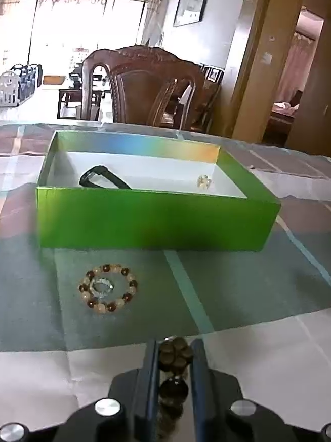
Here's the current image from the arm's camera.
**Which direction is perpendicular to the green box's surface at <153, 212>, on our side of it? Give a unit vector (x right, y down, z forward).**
(0.23, 0.55, -0.81)

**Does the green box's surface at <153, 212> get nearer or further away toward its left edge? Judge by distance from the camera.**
nearer

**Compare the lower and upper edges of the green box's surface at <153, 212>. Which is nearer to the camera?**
the upper edge

